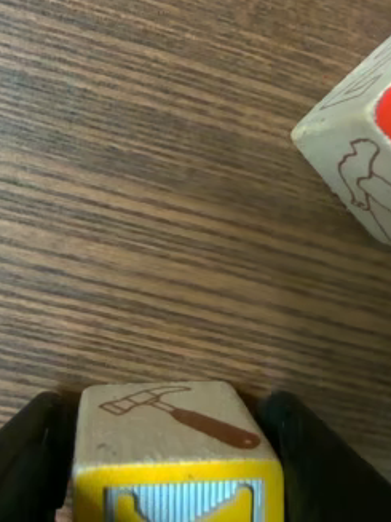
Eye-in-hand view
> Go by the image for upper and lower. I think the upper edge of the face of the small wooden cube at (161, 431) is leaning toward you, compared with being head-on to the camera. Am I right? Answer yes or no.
No
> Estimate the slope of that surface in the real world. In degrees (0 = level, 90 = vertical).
89 degrees
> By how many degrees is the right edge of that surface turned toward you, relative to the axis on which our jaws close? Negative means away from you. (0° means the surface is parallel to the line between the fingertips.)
0
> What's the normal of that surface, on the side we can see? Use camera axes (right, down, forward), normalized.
[0.01, -0.99, -0.14]
